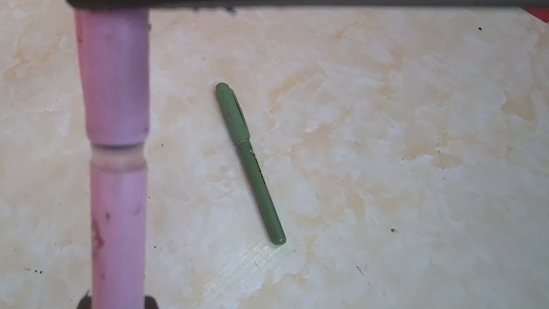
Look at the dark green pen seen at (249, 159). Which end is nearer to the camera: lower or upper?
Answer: lower
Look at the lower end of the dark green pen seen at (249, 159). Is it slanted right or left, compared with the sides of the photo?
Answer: right
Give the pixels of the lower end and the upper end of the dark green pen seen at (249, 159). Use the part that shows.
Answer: (279, 245) and (221, 82)
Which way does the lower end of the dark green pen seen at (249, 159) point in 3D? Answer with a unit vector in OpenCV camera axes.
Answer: [0.34, 0.89, -0.32]
